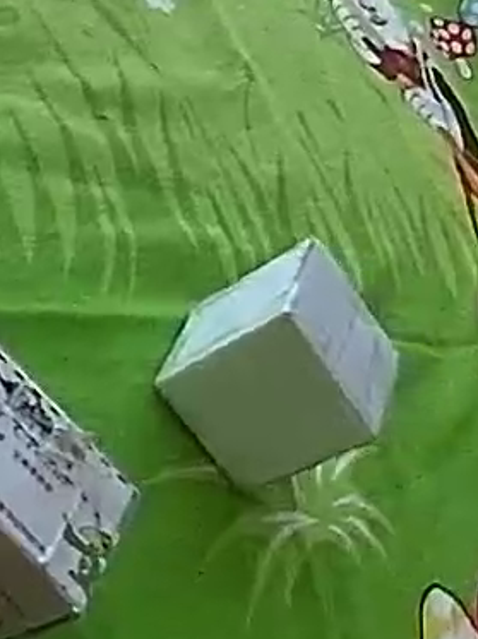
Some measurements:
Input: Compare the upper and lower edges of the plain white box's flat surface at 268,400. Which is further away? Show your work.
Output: Normal (right, down, forward): [-0.26, 0.54, -0.80]
Result: the lower edge
